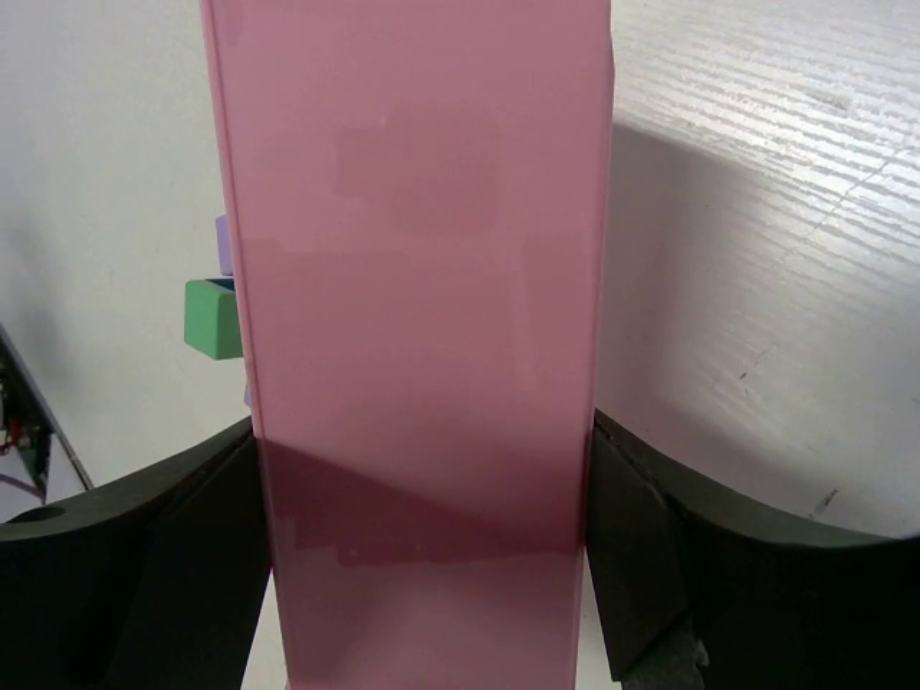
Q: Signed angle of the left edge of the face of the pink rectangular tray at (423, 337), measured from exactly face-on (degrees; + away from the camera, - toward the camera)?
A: -1
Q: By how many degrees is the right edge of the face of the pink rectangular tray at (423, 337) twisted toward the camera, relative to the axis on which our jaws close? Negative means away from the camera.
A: -5
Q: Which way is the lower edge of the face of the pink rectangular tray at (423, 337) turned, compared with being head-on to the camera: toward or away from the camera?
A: away from the camera
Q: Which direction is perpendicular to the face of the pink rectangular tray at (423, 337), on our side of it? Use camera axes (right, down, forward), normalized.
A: [0.08, 0.25, -0.97]
